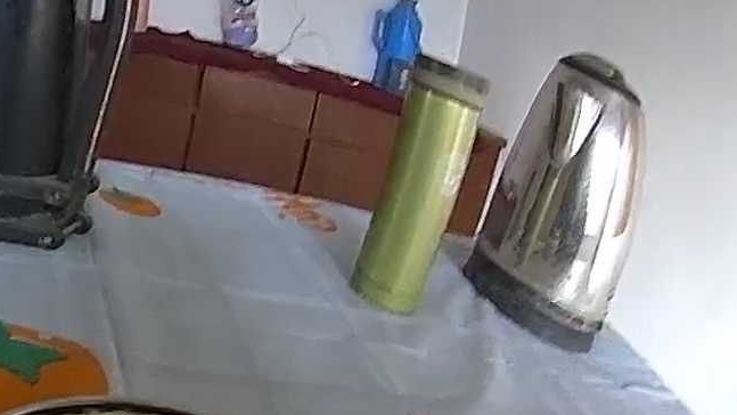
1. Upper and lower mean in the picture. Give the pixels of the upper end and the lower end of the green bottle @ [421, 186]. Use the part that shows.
[454, 64] and [379, 306]
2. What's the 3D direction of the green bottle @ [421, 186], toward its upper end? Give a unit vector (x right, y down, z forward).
(0.35, -0.92, -0.19)
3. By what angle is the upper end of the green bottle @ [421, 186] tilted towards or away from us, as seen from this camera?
Towards us by 8 deg.
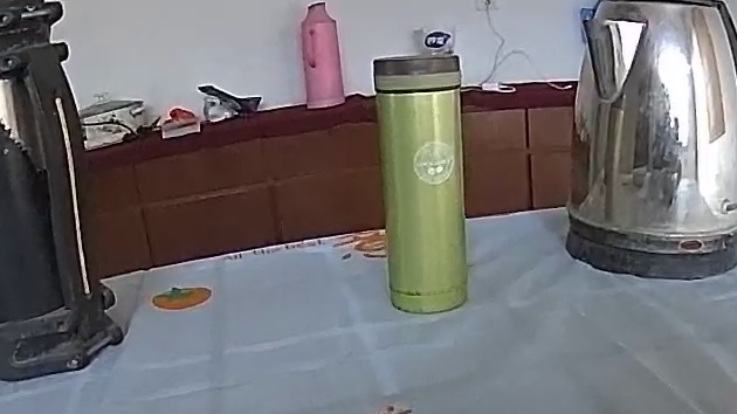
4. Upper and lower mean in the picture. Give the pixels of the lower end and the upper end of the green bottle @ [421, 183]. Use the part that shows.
[423, 313] and [419, 55]
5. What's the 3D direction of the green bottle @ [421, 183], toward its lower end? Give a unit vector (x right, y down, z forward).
(0.04, 0.98, 0.21)
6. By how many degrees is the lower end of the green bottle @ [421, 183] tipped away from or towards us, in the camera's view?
Away from us by 11 deg.
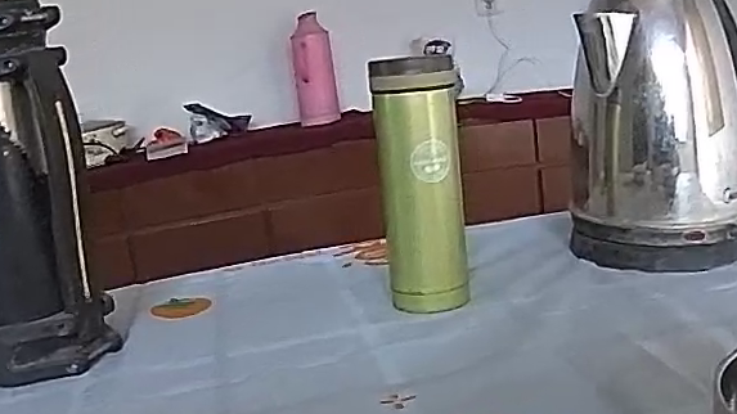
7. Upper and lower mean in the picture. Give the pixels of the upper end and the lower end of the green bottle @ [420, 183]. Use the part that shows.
[407, 55] and [433, 311]
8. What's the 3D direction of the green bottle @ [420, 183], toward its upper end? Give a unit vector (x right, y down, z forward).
(-0.11, -0.98, -0.15)
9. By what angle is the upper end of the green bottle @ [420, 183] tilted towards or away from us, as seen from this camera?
Towards us by 8 deg.
